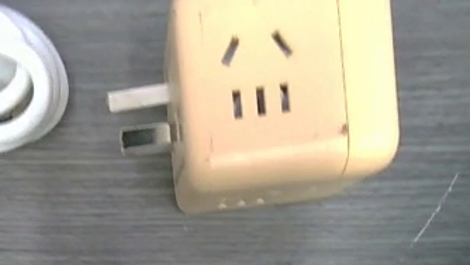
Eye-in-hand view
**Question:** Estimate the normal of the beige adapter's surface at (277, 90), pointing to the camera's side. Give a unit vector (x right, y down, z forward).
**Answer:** [0.15, -0.26, -0.95]

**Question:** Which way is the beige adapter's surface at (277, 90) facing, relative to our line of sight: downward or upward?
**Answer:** up

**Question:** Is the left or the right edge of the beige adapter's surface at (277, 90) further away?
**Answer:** right

